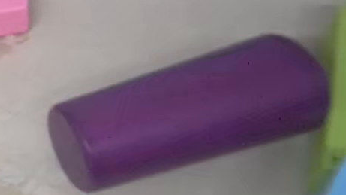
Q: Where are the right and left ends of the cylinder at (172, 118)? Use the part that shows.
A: (322, 68) and (56, 156)
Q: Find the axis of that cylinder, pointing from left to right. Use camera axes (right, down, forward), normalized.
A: [0.85, -0.33, 0.42]
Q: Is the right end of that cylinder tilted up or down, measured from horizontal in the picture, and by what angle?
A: 18 degrees up.
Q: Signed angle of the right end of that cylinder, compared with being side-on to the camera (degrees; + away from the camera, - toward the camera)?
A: 25
